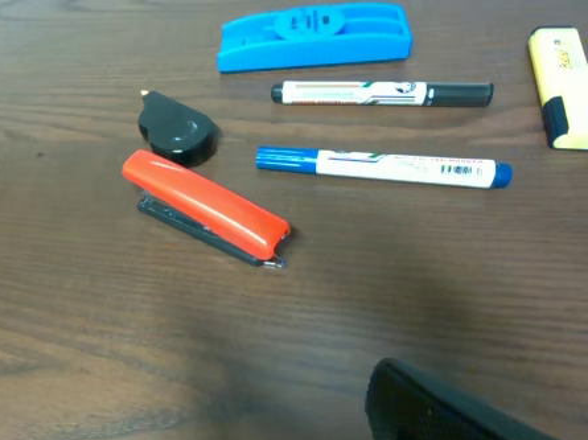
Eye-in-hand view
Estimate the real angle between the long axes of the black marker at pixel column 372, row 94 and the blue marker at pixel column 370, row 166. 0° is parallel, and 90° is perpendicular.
2°
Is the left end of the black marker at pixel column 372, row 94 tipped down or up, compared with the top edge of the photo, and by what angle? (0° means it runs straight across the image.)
up by 1°
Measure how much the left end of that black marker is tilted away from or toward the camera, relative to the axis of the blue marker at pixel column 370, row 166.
toward the camera by 2°
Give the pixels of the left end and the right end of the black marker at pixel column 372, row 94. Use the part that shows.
column 271, row 92 and column 492, row 95
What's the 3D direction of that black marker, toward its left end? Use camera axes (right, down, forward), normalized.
(-0.99, -0.11, 0.05)
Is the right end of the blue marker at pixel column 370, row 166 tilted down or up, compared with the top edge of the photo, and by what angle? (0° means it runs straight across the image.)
down by 5°
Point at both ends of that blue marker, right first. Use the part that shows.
column 511, row 177 and column 256, row 157
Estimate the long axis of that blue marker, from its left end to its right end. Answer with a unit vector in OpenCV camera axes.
(0.99, 0.13, -0.07)
